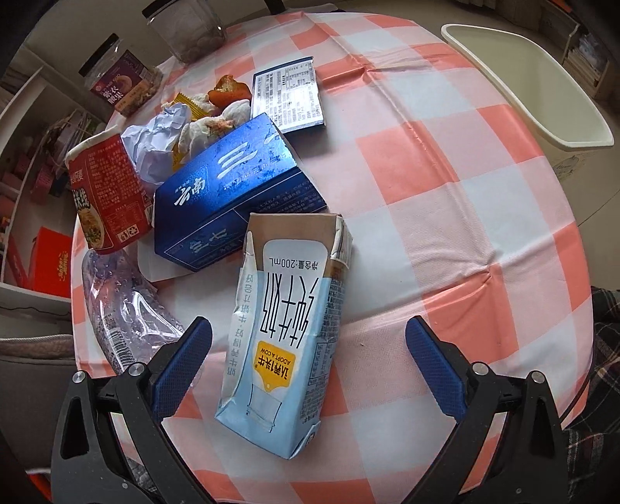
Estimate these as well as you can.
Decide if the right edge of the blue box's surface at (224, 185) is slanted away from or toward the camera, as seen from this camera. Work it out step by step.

Normal (right, down, forward): (-0.29, -0.23, -0.93)
Result: Toward the camera.

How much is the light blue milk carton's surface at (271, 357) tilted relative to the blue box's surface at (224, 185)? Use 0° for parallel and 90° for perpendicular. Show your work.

Normal (right, down, forward): (-0.44, -0.26, -0.86)
Other normal: (-0.29, -0.23, -0.93)
Result: 9°.

